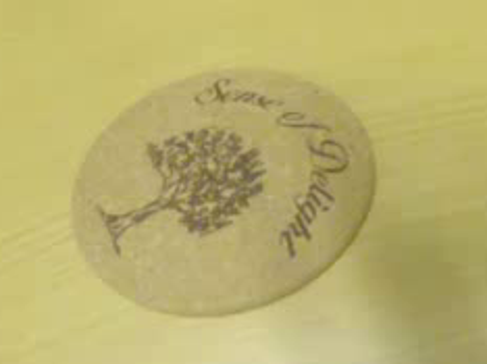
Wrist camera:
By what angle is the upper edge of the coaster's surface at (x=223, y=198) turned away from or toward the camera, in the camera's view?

31 degrees away from the camera

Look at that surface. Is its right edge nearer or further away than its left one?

nearer

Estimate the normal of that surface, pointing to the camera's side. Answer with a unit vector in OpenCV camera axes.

(-0.25, -0.53, -0.81)

